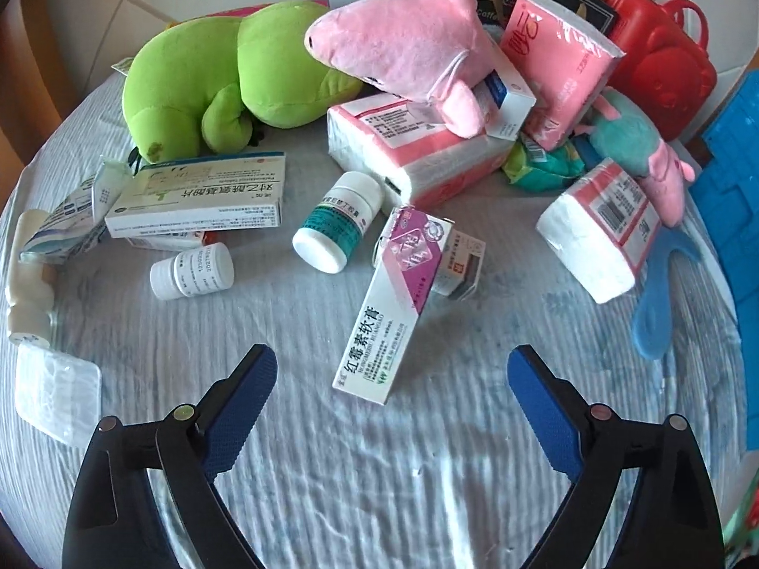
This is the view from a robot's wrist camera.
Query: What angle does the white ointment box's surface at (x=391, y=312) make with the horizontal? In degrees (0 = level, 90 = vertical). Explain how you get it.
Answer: Normal (right, down, forward): x=-0.01, y=-0.01, z=-1.00
Up: x=0.13, y=-0.37, z=-0.92
Result: 23 degrees
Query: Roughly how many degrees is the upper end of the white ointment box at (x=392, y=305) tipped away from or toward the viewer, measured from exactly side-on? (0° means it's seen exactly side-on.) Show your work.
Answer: Ends: upper (x=424, y=212); lower (x=358, y=397)
Axis, lower to upper (right, down, forward): x=0.33, y=-0.94, z=0.01
Result: 3 degrees toward
